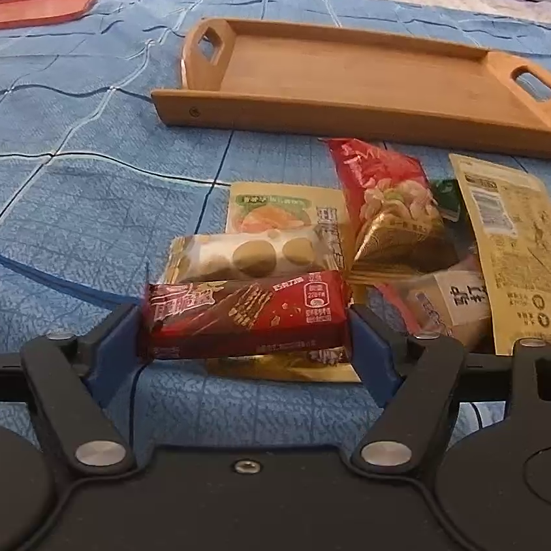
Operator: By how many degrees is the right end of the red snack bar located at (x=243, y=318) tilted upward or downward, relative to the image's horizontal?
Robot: Upward by 4 deg.
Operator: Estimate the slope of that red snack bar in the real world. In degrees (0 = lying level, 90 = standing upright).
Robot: 5 deg.
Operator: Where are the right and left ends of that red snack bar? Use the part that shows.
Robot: (x=347, y=309) and (x=139, y=323)
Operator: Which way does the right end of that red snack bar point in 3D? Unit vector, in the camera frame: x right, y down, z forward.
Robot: [1.00, -0.07, 0.05]
